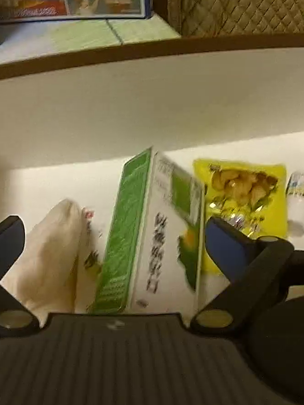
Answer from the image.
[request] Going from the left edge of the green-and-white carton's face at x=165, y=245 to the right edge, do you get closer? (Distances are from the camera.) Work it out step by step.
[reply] Normal (right, down, forward): (0.68, -0.33, -0.65)
Result: no
